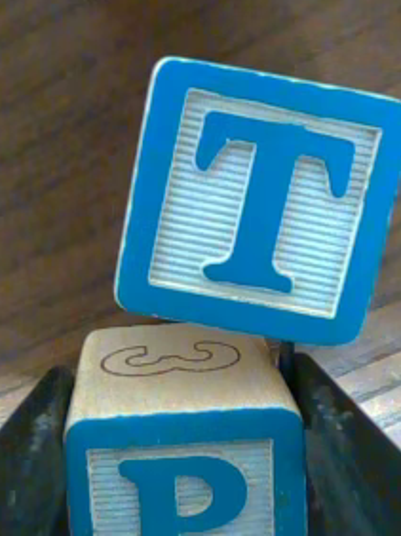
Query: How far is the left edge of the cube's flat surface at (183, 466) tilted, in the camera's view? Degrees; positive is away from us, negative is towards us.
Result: -3
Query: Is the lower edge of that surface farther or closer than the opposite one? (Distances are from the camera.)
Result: farther
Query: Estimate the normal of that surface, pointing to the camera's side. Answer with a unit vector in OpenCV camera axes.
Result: (0.08, 0.21, -0.97)
